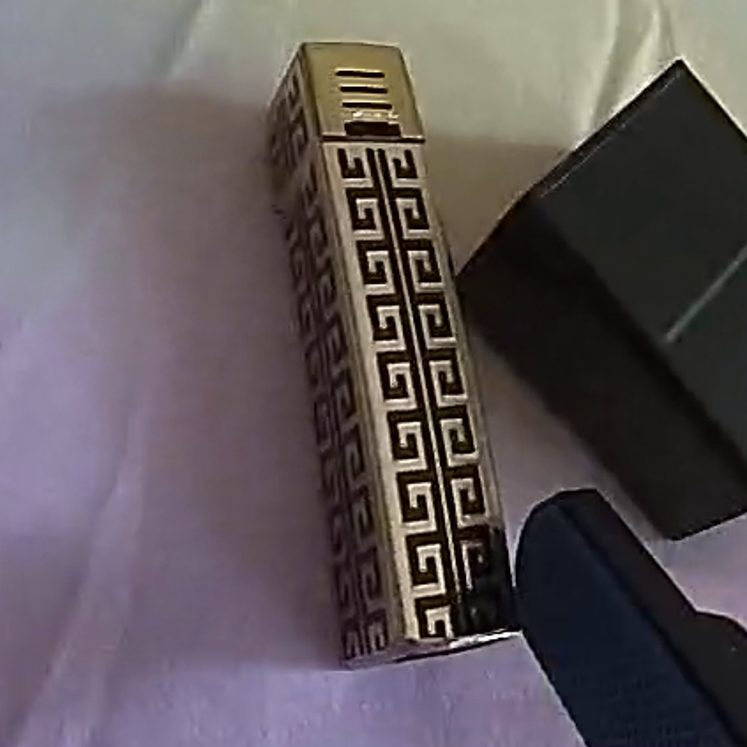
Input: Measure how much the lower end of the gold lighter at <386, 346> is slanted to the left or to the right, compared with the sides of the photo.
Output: 12° to the right.
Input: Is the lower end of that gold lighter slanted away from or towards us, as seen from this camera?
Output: Towards us.
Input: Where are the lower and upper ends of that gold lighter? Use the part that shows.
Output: <441, 652> and <314, 41>
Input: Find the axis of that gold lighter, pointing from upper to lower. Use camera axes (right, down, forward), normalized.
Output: [0.19, 0.93, -0.33]
